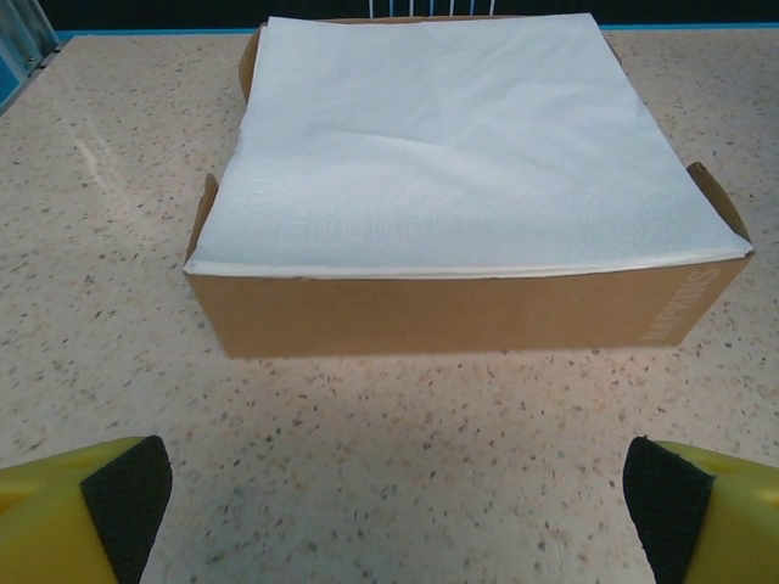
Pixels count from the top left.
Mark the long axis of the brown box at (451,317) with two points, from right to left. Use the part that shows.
(754,306) and (188,325)
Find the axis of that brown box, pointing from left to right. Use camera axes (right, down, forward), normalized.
(1.00, -0.03, 0.05)
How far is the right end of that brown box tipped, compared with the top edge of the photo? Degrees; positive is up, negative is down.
2
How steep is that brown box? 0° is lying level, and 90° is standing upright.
2 deg
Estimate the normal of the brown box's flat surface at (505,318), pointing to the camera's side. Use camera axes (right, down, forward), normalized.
(0.06, 0.78, -0.62)
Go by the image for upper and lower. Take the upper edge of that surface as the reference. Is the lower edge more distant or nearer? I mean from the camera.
more distant
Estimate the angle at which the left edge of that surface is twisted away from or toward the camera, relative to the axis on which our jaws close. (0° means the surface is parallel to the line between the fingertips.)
4 deg toward
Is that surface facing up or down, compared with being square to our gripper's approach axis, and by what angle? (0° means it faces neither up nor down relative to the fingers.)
25 deg down
